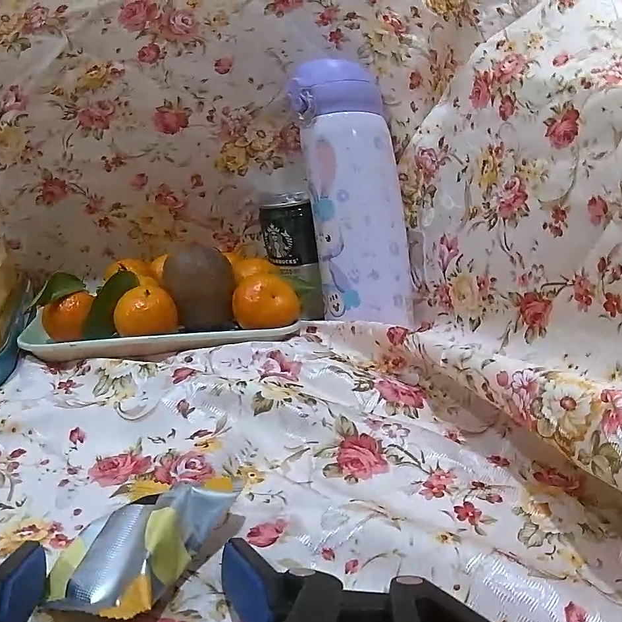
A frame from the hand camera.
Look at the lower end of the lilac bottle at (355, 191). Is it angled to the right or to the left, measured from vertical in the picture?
right

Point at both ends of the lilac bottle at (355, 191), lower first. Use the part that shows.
(374, 328) and (322, 59)

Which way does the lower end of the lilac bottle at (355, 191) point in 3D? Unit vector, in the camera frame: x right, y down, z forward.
[0.12, 0.98, 0.14]

